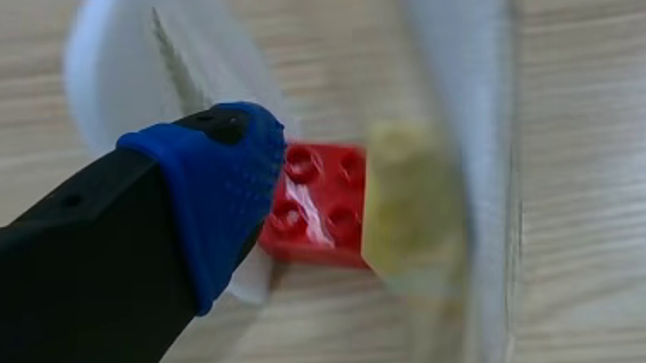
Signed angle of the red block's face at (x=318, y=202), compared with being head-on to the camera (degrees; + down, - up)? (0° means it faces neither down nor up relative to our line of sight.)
-11

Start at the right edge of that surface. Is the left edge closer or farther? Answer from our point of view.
Farther.

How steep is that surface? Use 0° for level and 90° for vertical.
7 deg.

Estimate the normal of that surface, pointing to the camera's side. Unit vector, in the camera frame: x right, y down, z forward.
x=-0.31, y=-0.22, z=-0.93

